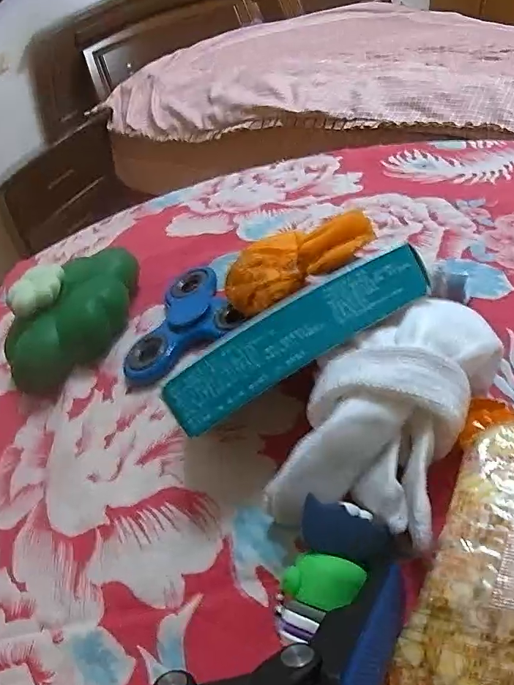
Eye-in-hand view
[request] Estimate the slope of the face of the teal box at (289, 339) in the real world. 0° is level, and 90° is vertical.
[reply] 49°.
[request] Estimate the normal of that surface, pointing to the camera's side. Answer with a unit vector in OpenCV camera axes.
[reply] x=0.05, y=-0.04, z=-1.00
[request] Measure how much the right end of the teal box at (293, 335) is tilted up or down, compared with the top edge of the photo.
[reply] 32° up.
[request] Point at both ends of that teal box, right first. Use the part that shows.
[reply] (422, 264) and (174, 417)
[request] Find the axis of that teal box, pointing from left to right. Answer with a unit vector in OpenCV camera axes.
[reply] x=0.86, y=-0.51, z=0.07
